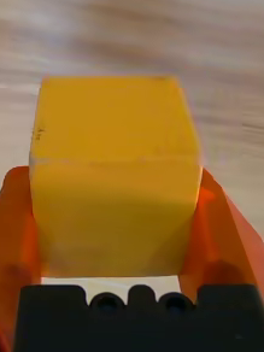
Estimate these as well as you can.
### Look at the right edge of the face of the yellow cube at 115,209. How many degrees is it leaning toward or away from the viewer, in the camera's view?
Away by 5 deg.

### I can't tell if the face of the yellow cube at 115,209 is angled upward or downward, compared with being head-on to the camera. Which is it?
Down.

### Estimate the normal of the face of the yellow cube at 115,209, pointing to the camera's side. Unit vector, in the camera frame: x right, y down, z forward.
(0.09, 0.60, -0.80)

